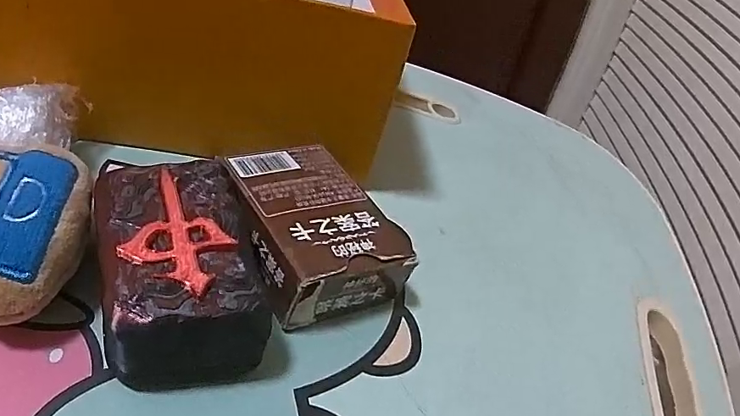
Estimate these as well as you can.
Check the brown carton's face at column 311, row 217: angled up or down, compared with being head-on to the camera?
up
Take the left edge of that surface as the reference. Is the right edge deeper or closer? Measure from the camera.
deeper
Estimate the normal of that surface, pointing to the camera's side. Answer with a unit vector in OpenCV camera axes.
(0.31, -0.74, -0.60)
